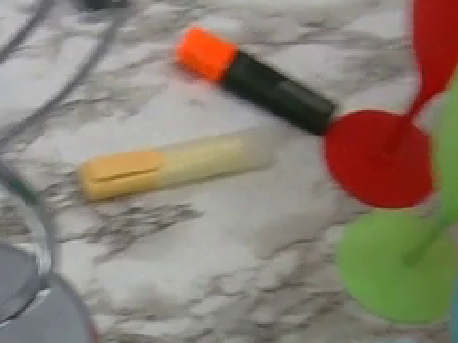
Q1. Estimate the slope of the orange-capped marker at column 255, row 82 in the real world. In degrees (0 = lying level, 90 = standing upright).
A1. 1 degree.

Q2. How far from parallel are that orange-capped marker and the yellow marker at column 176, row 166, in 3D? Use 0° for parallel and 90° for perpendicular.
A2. 50 degrees.

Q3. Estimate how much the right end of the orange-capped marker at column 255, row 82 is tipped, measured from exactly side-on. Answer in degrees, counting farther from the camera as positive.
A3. -6

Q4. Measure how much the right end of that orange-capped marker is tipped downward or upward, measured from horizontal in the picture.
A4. Down by 28 degrees.

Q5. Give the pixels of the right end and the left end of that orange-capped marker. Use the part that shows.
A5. column 331, row 122 and column 180, row 43

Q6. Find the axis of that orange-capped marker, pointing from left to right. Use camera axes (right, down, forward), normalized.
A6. (0.87, 0.49, -0.08)

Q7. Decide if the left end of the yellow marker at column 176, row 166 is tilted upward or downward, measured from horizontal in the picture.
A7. Down.

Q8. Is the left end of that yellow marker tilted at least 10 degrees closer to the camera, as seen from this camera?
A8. Yes.

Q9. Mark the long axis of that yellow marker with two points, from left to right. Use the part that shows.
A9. column 82, row 184 and column 276, row 146

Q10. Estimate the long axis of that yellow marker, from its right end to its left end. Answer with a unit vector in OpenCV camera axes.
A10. (-0.85, 0.13, -0.51)

